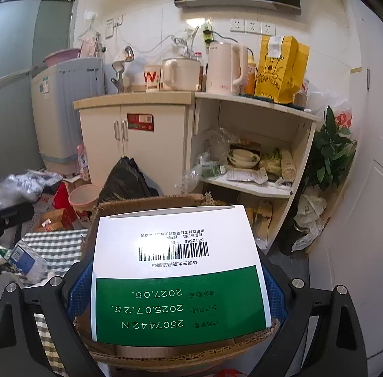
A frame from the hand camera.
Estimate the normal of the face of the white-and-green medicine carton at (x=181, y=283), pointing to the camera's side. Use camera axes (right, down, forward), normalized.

(0.04, -0.65, -0.76)

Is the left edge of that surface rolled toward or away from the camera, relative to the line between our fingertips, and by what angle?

Away by 1°.

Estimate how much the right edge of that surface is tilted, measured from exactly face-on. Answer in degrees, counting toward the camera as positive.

0

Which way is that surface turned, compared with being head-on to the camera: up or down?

Up.

